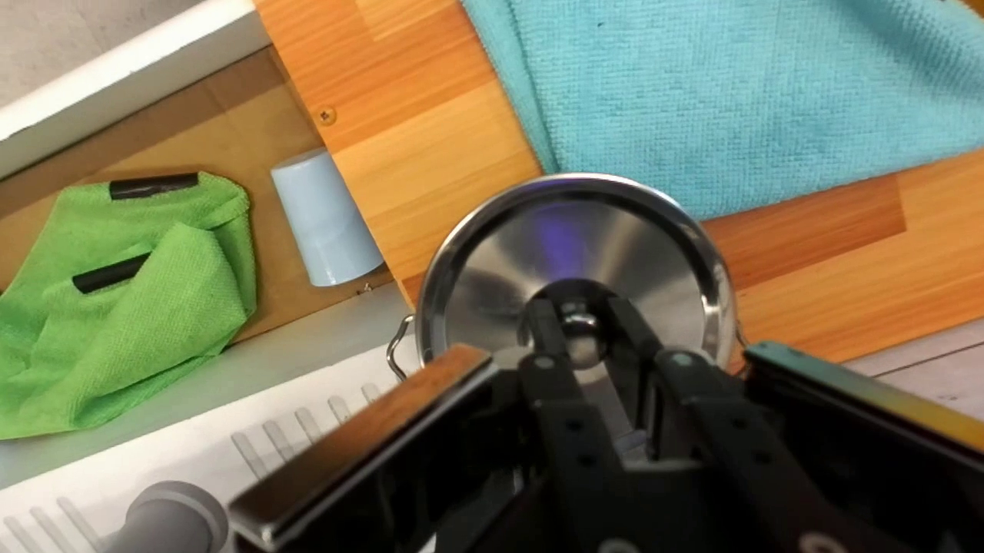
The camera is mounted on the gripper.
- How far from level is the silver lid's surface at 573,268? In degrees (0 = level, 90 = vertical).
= 6 degrees
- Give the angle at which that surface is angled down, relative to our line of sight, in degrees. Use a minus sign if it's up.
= 12
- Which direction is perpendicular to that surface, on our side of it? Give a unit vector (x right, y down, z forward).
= [-0.03, 0.22, -0.97]
